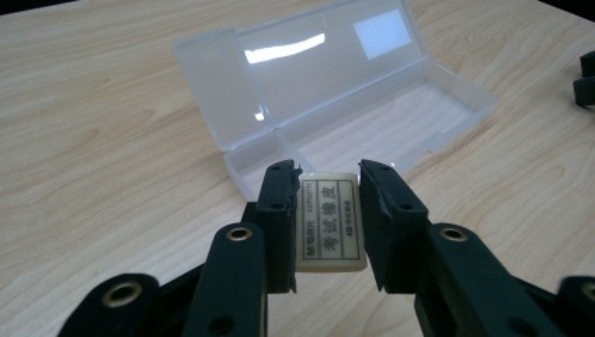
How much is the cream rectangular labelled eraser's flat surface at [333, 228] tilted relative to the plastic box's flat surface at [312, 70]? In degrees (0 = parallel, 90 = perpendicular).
44 deg
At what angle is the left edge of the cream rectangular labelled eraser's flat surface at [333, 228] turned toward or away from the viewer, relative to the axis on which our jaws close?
Toward the viewer by 2 deg
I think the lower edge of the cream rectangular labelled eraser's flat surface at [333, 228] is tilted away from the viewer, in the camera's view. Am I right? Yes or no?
No
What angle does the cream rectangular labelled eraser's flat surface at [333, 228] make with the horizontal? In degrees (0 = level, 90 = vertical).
2 deg
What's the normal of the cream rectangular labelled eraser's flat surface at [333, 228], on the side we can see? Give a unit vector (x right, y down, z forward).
(0.03, -0.59, -0.80)
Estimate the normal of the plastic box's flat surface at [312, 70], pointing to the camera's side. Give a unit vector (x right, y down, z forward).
(0.48, 0.01, -0.88)
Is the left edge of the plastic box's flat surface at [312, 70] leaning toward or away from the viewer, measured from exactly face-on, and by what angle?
Toward the viewer by 32 deg
